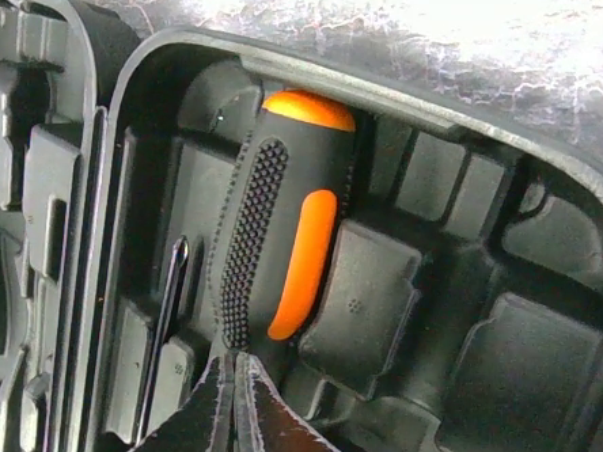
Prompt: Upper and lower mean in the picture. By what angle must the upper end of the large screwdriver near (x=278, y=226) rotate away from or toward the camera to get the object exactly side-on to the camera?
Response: Turn it away from the camera by 12°.

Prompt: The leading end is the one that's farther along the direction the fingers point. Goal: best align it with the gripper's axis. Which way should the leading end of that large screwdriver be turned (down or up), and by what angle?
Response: Turn it down by 59°.

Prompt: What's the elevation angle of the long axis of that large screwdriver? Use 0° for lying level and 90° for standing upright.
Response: 5°.

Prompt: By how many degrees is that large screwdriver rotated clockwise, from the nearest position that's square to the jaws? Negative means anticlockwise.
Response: 17

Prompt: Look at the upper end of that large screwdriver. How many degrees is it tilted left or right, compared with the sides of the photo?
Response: Right by 15°.

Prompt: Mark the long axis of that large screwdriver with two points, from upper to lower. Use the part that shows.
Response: (x=314, y=93) and (x=244, y=351)

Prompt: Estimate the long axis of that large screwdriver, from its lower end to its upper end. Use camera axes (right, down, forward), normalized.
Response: (0.27, -0.95, -0.18)

